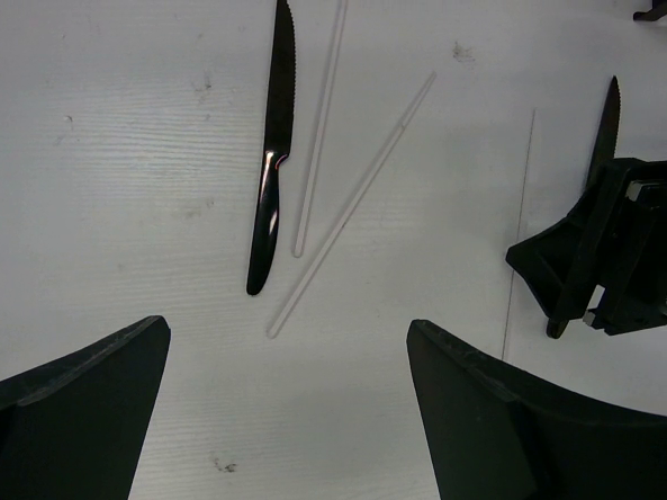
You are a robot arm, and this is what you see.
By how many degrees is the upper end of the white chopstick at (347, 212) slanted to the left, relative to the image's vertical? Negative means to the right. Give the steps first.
Ends: upper (434, 72); lower (269, 337)
Result: -32
